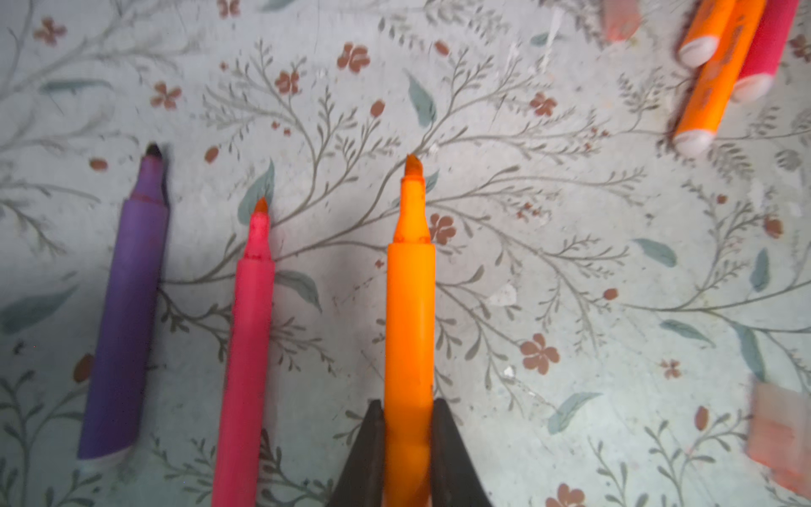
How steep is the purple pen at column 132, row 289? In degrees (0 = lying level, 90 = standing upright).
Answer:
0°
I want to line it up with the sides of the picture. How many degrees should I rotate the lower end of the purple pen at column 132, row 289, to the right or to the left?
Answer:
turn it right by 9°
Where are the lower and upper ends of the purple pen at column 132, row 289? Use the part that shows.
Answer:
column 107, row 459 and column 154, row 143
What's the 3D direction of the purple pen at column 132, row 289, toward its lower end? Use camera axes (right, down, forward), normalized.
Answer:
(-0.03, 0.99, -0.14)
